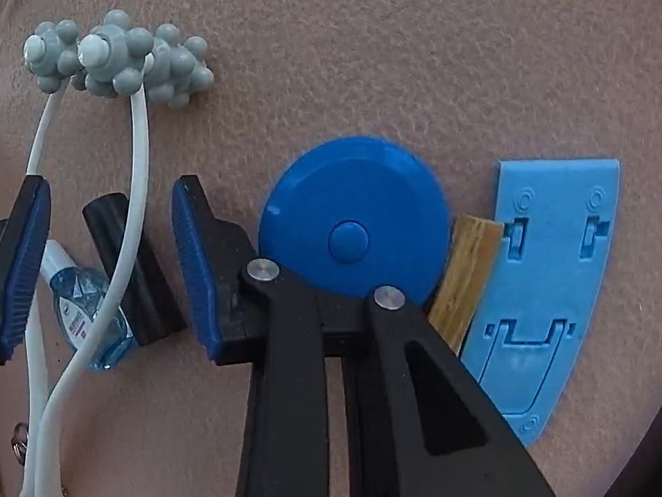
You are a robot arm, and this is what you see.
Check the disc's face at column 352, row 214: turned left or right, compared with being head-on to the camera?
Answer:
Left
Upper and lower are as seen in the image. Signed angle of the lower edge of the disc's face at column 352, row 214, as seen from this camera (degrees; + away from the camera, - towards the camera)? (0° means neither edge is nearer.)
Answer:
3
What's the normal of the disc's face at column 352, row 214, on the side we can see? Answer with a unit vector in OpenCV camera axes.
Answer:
(-0.28, 0.11, -0.95)
